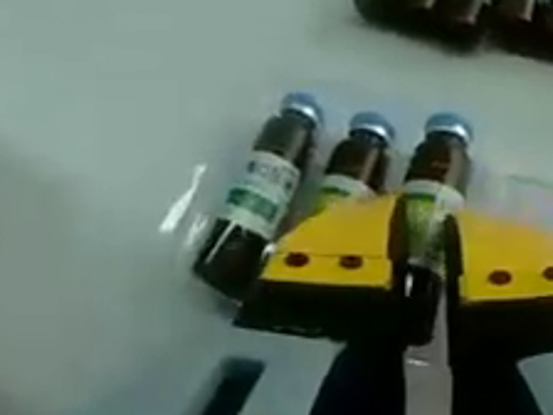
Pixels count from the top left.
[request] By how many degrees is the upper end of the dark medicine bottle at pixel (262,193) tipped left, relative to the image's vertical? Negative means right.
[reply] -25
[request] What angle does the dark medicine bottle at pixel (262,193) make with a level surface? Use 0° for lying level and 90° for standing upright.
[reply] 0 degrees
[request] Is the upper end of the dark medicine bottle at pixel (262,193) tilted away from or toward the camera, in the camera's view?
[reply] away
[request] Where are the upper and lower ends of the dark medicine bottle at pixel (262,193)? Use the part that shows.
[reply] (308,94) and (217,291)
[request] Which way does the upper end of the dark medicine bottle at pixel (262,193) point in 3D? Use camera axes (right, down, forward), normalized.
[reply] (0.38, -0.85, 0.36)
